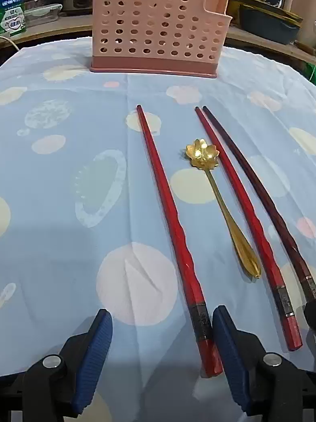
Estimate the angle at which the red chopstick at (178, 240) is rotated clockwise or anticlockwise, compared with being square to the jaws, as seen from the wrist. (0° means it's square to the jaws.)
16 deg anticlockwise

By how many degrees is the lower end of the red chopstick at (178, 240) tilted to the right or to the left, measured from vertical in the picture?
16 deg to the right

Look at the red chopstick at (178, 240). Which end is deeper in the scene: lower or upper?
the upper end

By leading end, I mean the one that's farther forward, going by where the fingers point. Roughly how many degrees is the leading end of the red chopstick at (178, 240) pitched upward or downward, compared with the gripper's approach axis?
47 deg upward

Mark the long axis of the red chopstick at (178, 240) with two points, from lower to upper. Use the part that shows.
(214, 376) and (138, 105)

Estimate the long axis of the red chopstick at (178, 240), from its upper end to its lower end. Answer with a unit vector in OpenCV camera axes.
x=0.20, y=0.79, z=-0.58

